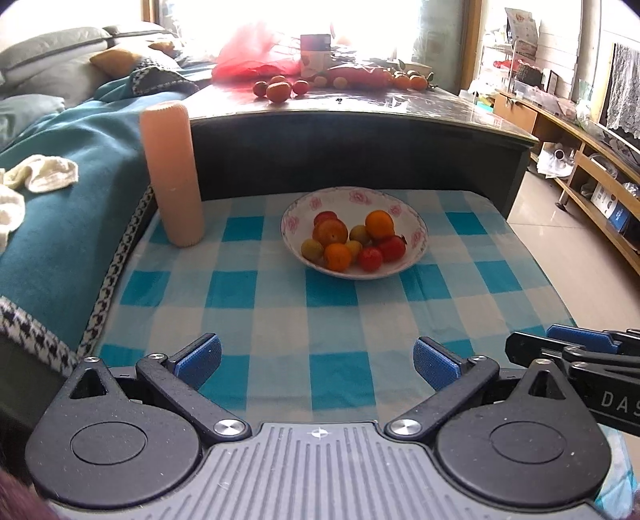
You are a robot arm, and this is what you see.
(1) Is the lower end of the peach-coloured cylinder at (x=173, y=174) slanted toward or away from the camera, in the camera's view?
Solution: Away from the camera
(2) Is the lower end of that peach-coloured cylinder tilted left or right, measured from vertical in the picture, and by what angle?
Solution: Right by 11 deg
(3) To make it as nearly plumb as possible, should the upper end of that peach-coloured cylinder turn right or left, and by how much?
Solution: Turn it left by 4 deg
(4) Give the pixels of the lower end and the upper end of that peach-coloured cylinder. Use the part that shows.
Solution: (x=189, y=246) and (x=162, y=102)
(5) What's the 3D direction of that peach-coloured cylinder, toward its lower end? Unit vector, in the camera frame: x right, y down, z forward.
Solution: [-0.07, 0.75, 0.66]
